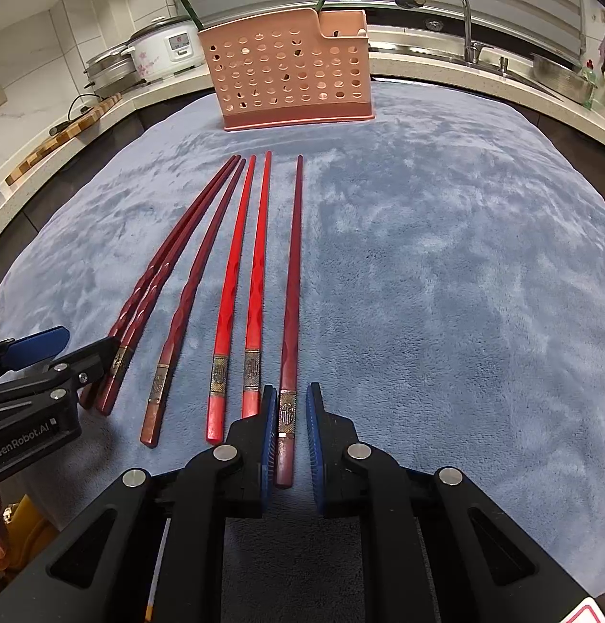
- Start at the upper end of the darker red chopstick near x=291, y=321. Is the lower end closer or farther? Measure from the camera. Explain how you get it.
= Ends: lower x=283, y=488; upper x=300, y=155
Axis, upper to lower (right, down, forward): [-0.02, 0.82, -0.57]
Result: Closer
